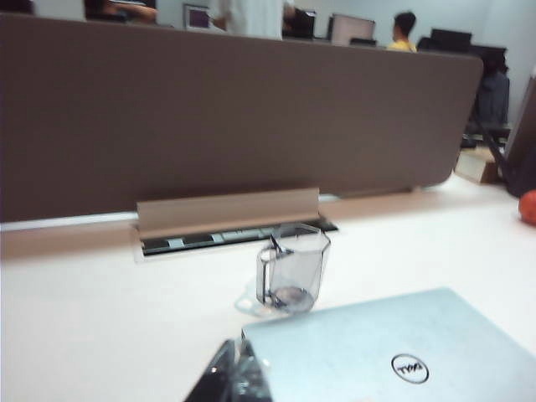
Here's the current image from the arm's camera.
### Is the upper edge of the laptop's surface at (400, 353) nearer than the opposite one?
nope

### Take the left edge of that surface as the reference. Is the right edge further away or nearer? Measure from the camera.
further away

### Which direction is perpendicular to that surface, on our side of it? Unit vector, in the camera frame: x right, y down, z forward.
(0.09, -0.92, -0.39)

